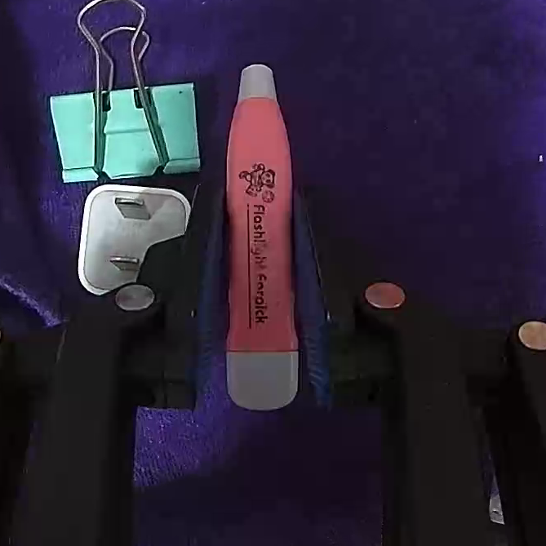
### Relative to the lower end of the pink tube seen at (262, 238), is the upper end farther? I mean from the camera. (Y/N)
Y

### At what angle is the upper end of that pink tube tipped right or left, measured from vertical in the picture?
Left by 2 deg

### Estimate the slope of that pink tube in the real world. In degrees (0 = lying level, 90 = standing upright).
2 deg

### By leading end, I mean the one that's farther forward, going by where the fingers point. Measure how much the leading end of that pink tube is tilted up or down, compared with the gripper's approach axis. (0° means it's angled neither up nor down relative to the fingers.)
Up by 45 deg

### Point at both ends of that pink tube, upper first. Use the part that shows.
(255, 65) and (268, 410)

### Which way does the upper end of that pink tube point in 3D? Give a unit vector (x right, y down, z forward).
[-0.04, -0.99, 0.12]

